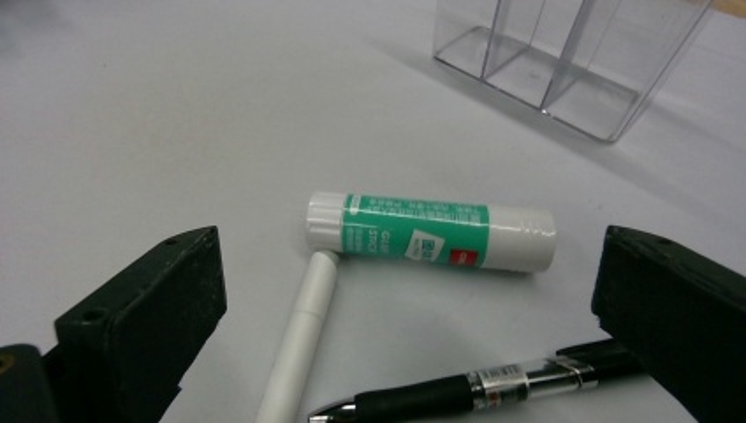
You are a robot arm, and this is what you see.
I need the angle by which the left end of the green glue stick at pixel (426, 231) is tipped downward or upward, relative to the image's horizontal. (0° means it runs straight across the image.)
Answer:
up by 6 degrees
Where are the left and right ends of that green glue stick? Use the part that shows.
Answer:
(307, 218) and (555, 245)
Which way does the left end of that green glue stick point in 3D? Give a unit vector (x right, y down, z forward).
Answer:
x=-0.99, y=-0.11, z=0.09
